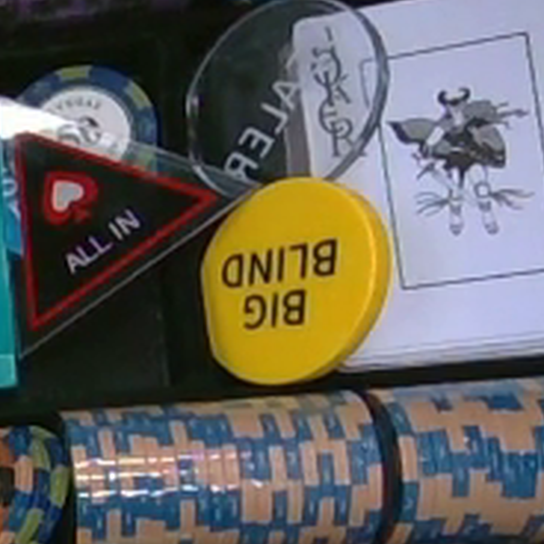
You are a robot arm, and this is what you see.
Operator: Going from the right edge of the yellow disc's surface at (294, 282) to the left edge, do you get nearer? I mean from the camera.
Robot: no
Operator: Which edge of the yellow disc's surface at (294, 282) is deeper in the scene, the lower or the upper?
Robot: upper
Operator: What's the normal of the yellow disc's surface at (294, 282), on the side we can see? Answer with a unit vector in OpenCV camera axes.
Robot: (-0.57, -0.14, -0.81)
